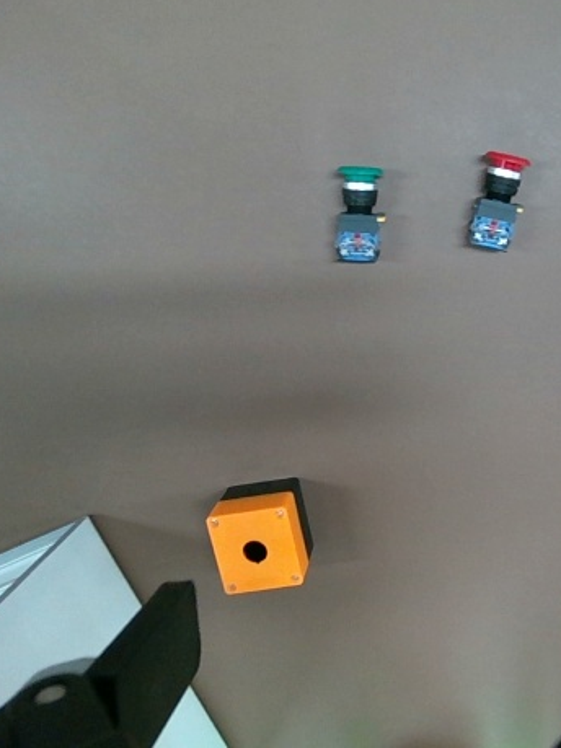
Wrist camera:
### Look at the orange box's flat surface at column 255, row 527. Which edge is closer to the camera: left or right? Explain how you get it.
Normal (right, down, forward): [-0.19, 0.26, -0.95]
Result: Right

